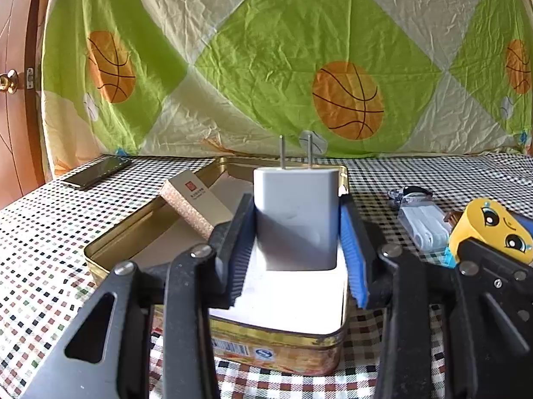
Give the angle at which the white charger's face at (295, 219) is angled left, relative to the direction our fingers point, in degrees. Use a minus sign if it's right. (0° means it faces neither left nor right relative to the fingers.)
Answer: 3
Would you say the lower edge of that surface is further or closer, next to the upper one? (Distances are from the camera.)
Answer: Further.
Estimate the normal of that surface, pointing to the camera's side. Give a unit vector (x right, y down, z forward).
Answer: (-0.15, 0.19, -0.97)
